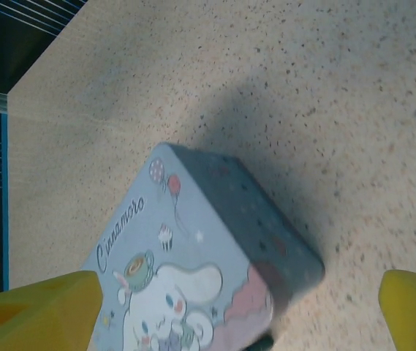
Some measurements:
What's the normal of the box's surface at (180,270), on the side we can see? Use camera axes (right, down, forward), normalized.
x=-0.68, y=-0.04, z=-0.74
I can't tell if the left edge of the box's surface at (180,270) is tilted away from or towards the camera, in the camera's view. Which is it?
Away.
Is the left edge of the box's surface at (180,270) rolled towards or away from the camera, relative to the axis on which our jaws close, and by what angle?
Away by 37°.
